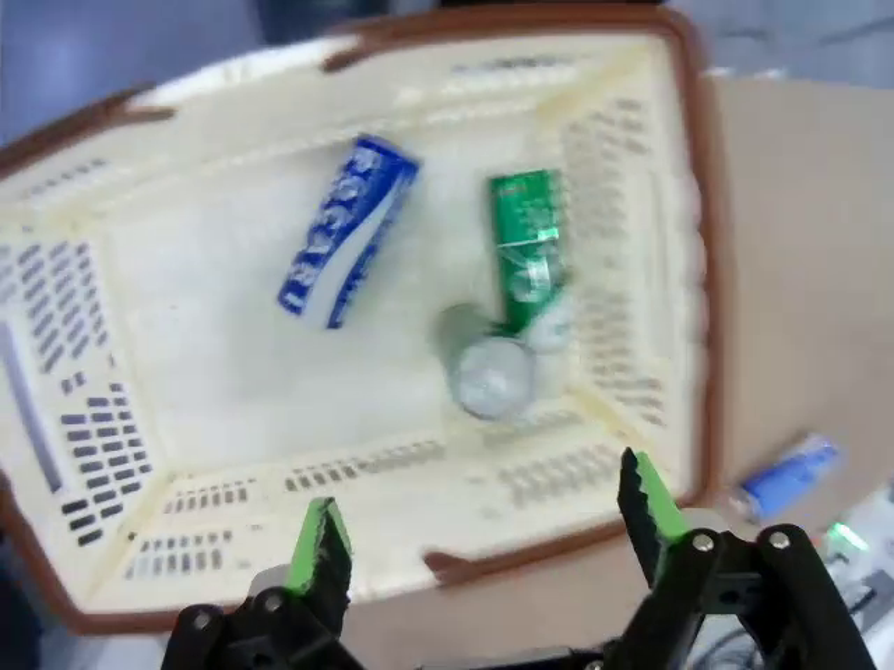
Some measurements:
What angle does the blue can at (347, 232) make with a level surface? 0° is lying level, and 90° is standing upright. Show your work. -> Ends: upper (396, 146); lower (301, 319)
Axis, lower to upper (right, down, forward): (0.49, -0.86, -0.11)
Up: (0.14, 0.22, -0.97)
Result: 1 degree
